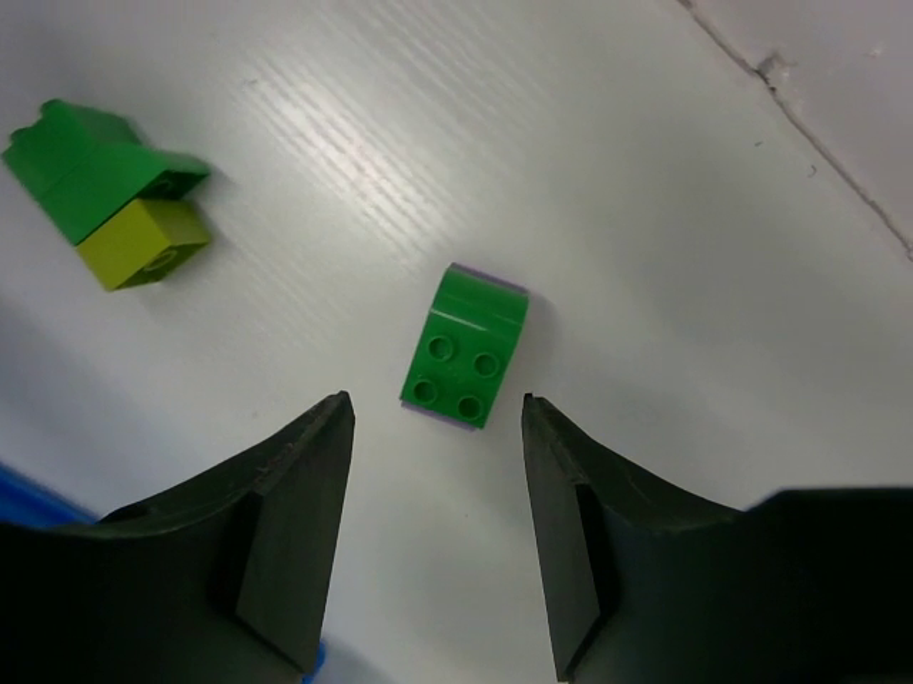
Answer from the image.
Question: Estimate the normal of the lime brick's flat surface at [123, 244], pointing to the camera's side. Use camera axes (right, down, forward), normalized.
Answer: [-0.08, 0.24, -0.97]

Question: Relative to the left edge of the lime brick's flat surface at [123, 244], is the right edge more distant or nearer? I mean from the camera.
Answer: nearer

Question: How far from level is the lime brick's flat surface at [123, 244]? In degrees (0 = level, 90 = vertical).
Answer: 1 degree

